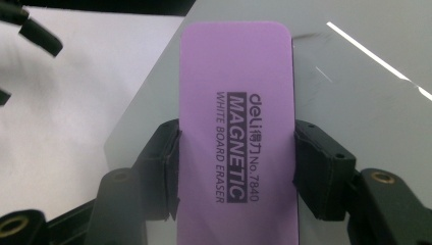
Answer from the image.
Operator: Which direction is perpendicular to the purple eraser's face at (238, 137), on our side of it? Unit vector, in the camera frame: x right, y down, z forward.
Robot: x=-0.05, y=-0.08, z=-1.00
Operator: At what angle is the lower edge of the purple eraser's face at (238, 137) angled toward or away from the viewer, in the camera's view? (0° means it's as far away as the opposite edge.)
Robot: Toward the viewer by 1°
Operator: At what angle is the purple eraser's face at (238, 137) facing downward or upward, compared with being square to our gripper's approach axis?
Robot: Upward by 22°
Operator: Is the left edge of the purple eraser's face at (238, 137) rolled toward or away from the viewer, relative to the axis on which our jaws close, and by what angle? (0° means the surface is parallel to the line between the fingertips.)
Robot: Away from the viewer by 3°
